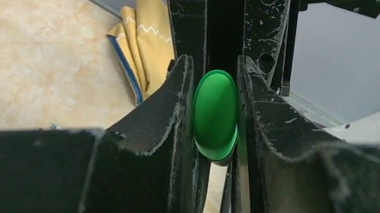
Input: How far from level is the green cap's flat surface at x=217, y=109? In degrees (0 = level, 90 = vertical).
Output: 34°
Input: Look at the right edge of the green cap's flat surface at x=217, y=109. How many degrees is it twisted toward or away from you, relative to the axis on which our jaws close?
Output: 7° away
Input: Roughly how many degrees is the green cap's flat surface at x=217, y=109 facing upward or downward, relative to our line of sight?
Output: 17° up
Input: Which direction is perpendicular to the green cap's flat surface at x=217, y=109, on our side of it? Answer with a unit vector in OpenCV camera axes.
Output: (0.05, -0.30, -0.95)
